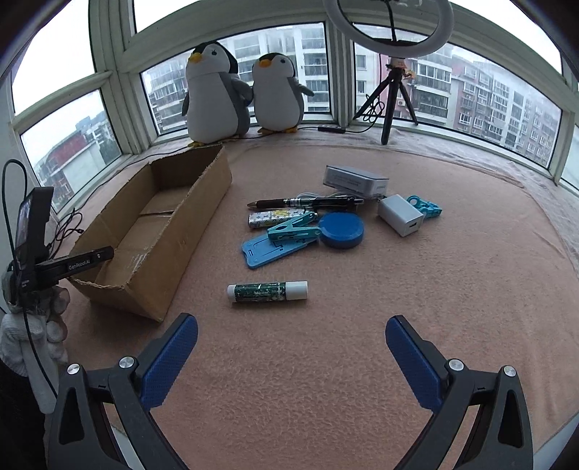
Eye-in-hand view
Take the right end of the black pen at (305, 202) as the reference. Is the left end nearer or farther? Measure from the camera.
farther

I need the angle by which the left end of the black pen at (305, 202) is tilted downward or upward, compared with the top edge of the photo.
down by 2°

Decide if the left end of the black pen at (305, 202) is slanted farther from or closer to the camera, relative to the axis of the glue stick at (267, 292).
farther

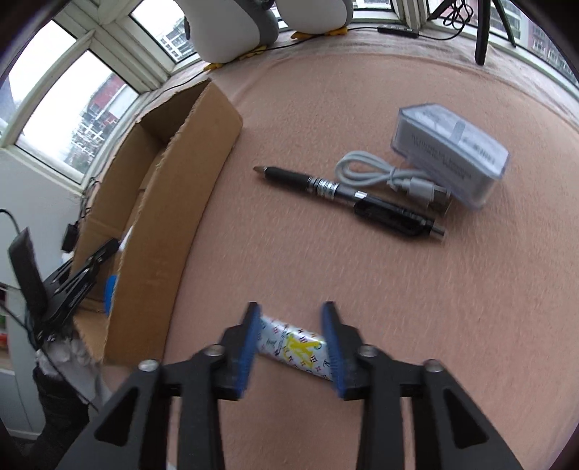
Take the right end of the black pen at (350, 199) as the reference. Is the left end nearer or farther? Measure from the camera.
farther

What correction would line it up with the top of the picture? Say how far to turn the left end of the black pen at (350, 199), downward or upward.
turn it down by 21°

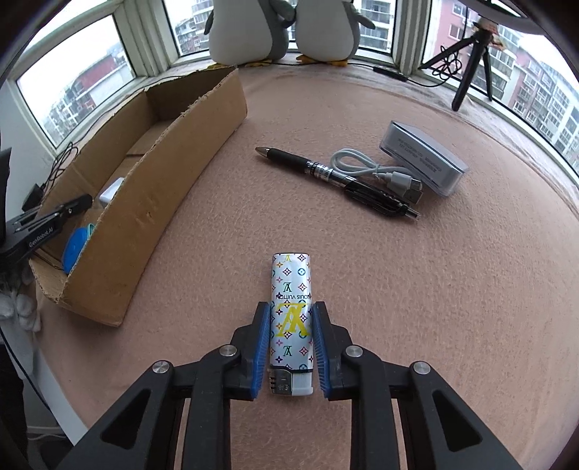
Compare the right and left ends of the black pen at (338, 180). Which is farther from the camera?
left

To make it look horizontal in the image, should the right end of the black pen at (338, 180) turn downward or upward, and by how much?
turn it up by 25°

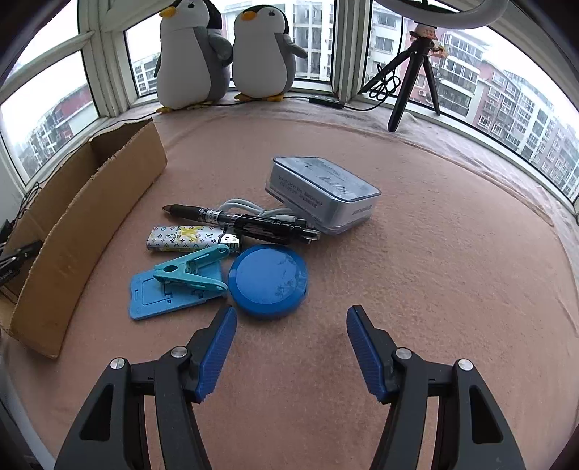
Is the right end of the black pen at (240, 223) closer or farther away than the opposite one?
closer

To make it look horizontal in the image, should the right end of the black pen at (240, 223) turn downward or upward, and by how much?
turn it up by 11°

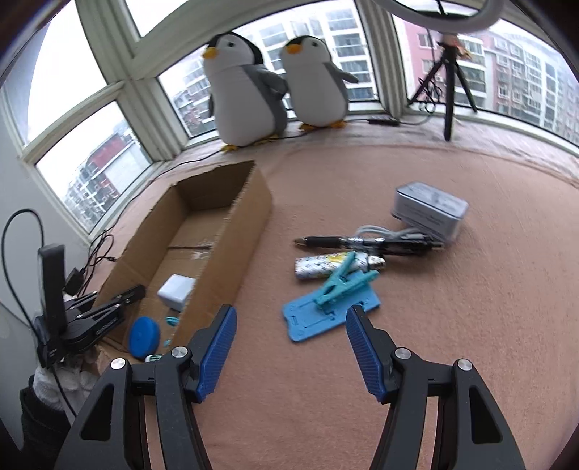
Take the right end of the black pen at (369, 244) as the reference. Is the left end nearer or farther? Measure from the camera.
farther

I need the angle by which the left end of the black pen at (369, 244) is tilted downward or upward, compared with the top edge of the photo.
up by 3°

